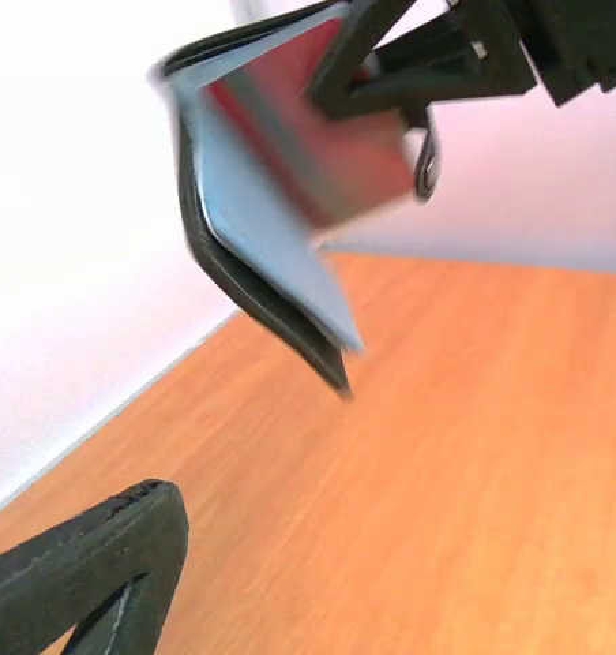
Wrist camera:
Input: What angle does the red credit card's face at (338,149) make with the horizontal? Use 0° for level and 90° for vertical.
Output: 69°
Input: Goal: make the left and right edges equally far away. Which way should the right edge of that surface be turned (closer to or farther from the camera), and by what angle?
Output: Turn it closer to the camera by 7°
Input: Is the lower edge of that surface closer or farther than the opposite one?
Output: Farther
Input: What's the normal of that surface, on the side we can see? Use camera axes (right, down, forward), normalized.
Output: x=0.09, y=0.79, z=-0.61
